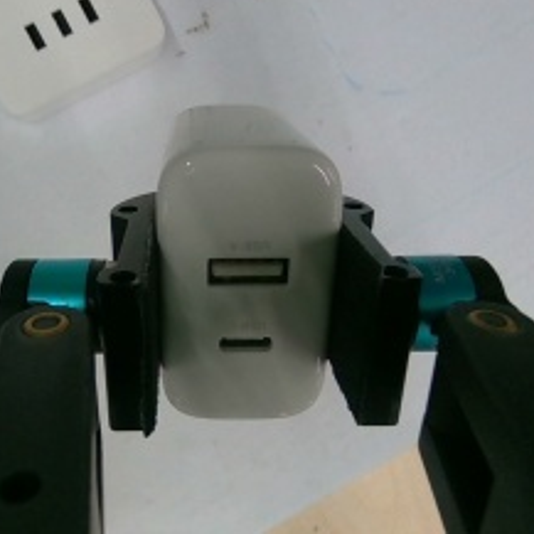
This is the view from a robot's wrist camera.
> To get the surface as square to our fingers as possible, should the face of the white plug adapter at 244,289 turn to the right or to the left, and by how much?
0 degrees
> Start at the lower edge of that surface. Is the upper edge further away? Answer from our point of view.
no
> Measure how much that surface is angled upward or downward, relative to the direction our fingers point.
0 degrees
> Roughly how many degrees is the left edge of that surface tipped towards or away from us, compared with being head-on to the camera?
towards by 7 degrees
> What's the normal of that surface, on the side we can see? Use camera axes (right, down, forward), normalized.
x=0.14, y=0.36, z=-0.92
